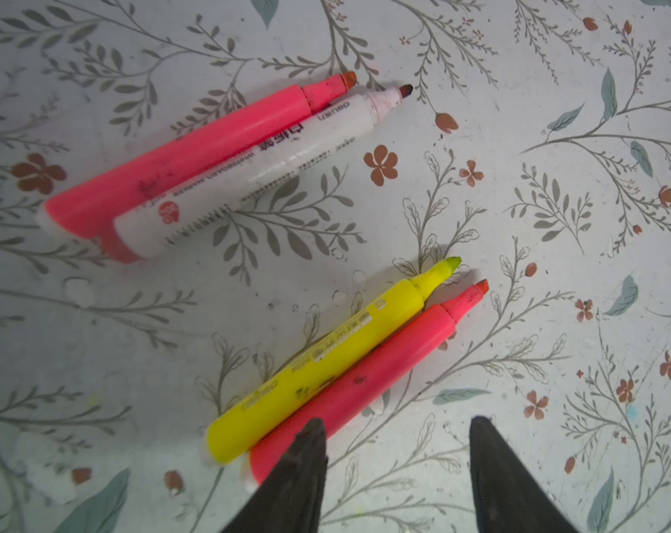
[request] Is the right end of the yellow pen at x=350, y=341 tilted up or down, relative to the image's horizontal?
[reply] Up.
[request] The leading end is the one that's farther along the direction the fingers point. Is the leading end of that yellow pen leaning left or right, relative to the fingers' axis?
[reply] Right.
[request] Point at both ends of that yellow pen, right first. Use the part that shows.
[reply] x=460, y=258 and x=206, y=450
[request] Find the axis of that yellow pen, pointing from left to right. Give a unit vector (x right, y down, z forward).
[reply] [0.84, -0.54, 0.07]
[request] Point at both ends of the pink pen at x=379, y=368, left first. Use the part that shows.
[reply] x=240, y=472 and x=490, y=284
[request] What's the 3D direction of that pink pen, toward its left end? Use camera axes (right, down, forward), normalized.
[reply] [-0.85, 0.52, -0.05]
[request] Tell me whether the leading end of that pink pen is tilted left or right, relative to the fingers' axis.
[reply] Right.
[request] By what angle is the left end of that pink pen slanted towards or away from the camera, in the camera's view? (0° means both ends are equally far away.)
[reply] 0°.
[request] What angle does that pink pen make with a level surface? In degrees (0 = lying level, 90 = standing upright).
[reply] 1°.
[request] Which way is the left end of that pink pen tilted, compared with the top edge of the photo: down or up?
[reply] Down.
